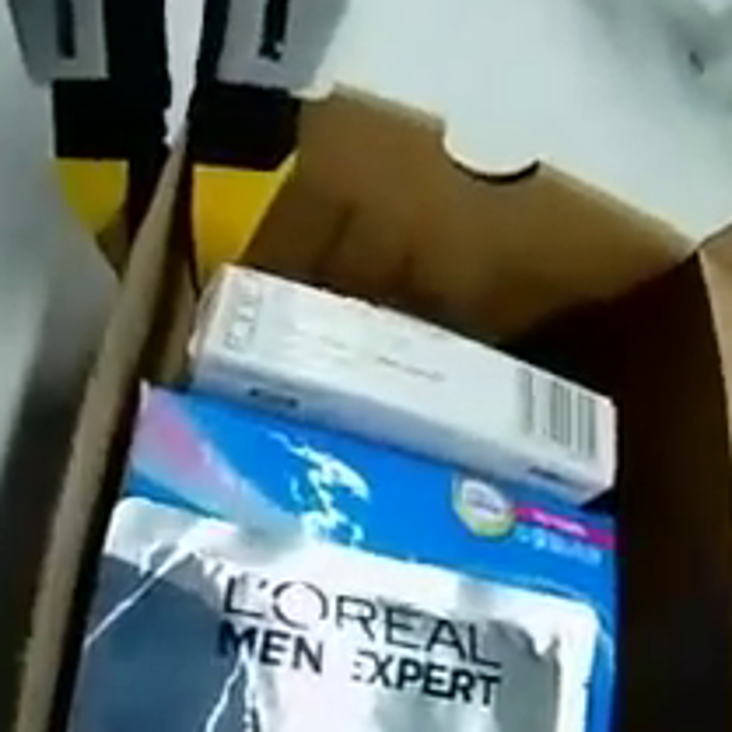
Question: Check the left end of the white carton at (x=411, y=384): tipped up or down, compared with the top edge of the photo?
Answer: Up.

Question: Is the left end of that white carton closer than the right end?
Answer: Yes.

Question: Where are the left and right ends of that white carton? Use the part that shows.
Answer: (x=197, y=323) and (x=620, y=461)

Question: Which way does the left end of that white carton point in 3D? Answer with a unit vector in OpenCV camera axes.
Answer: x=-0.92, y=-0.28, z=-0.28

